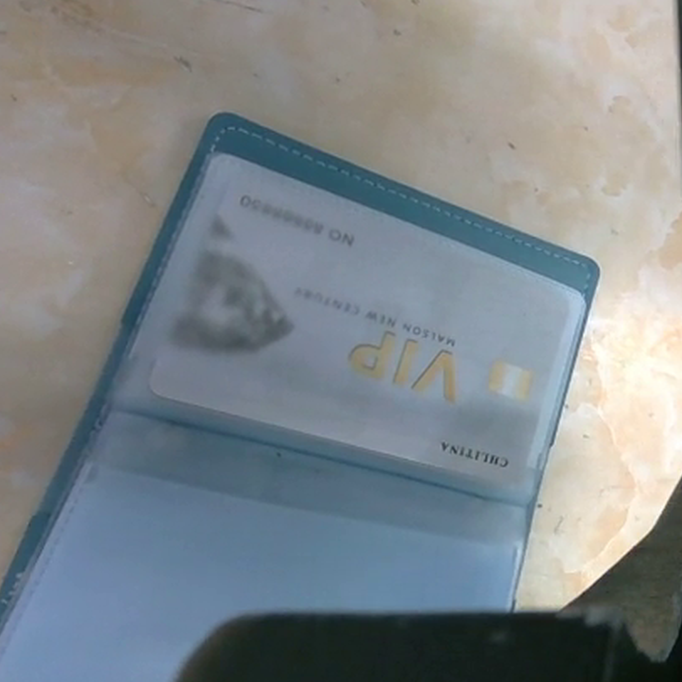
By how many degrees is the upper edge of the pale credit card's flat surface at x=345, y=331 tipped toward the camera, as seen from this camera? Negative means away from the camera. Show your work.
Normal (right, down, forward): (0.08, -0.17, -0.98)
Result: -10

